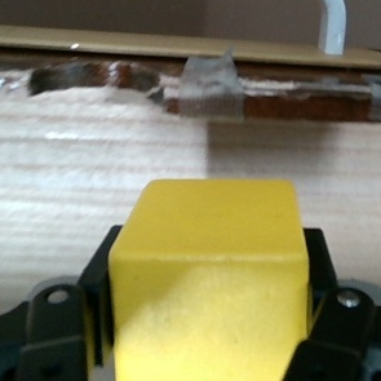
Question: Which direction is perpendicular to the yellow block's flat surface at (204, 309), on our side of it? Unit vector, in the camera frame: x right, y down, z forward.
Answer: x=-0.11, y=0.36, z=-0.93

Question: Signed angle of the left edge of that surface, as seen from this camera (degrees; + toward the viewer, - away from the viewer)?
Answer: -5

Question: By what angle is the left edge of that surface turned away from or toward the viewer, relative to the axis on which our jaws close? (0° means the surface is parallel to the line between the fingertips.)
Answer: 0°

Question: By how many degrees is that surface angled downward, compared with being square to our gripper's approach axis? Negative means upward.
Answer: 1

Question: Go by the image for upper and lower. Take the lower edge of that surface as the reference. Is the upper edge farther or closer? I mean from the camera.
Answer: closer

